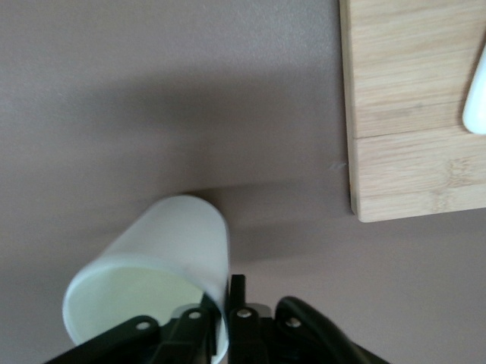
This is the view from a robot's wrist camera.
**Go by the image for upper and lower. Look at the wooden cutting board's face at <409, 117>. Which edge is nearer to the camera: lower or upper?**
upper

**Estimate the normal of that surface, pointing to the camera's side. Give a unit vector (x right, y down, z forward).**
x=-0.05, y=0.34, z=-0.94

